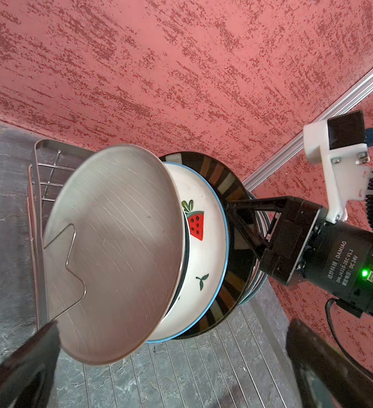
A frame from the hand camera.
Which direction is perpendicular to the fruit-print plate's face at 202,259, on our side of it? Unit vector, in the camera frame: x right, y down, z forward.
[-0.32, -0.30, -0.90]
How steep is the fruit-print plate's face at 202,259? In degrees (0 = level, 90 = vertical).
66 degrees.
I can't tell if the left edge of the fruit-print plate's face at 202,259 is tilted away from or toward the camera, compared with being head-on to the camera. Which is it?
Away.
